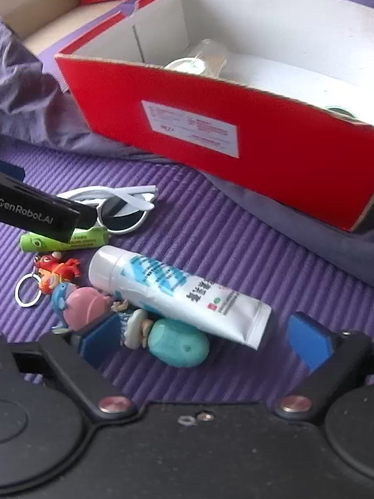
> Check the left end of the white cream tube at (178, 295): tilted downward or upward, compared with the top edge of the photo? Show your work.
Ends: left (91, 259); right (265, 327)
Result: up
